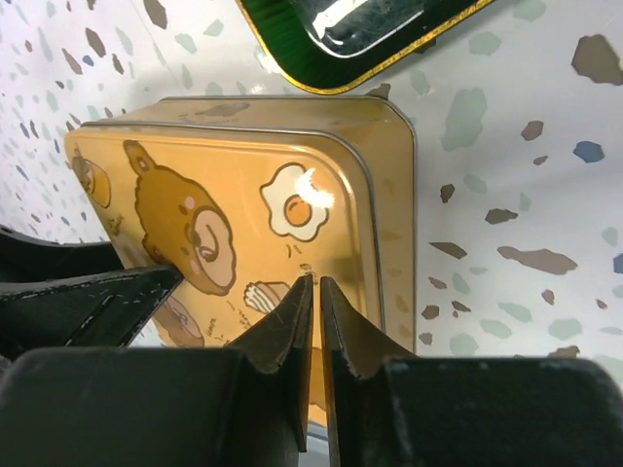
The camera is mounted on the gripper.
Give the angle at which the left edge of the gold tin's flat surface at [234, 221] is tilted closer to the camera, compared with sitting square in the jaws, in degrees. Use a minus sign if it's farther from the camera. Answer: -30
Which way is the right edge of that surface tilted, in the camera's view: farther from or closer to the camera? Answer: Closer.
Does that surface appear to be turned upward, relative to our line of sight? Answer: No.
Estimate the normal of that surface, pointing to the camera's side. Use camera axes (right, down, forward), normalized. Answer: [-0.51, 0.52, -0.69]
